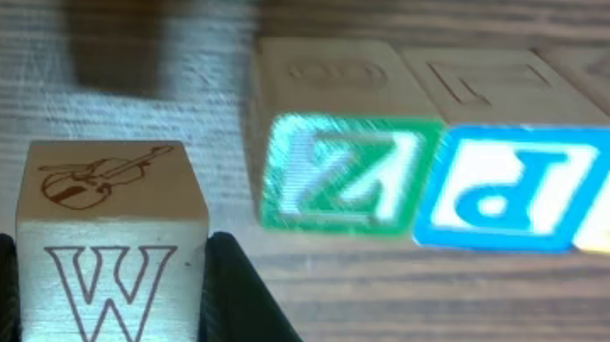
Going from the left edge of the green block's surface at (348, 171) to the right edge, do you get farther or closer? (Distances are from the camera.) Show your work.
Normal (right, down, forward): [0.17, 0.63, -0.76]
Result: farther
